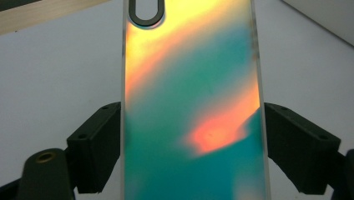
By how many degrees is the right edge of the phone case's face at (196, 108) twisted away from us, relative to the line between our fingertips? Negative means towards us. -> 1
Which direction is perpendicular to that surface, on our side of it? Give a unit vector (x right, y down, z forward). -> [0.02, -0.12, -0.99]
